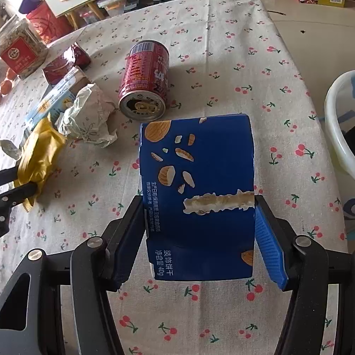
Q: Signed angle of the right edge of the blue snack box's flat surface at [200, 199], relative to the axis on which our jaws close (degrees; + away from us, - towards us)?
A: -4
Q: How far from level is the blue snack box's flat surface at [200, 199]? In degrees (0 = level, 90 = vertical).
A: 24 degrees
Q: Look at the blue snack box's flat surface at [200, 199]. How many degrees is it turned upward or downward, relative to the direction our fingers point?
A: Up by 21 degrees
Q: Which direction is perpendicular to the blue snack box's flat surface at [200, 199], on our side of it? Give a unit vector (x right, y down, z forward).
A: x=-0.16, y=0.04, z=-0.99
